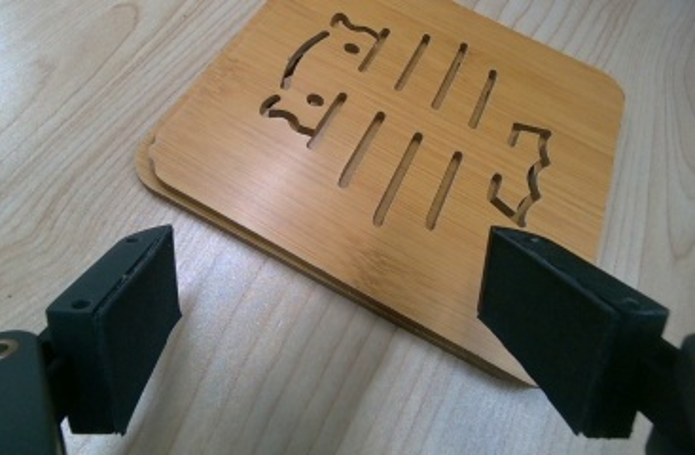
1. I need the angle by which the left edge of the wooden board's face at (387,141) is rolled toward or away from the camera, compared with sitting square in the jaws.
8 deg toward the camera
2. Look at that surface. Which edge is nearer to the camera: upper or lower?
the lower edge
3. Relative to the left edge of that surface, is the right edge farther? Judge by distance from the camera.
yes
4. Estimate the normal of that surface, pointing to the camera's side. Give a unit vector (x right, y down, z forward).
(0.25, -0.41, -0.88)
